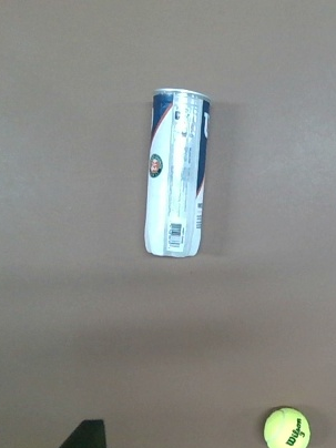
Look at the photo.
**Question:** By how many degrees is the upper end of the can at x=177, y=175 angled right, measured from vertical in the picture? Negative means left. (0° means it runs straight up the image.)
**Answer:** 5

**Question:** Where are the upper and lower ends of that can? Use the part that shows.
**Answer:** x=185, y=89 and x=170, y=256

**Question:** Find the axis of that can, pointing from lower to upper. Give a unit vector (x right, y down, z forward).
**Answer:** [0.09, -0.99, -0.09]

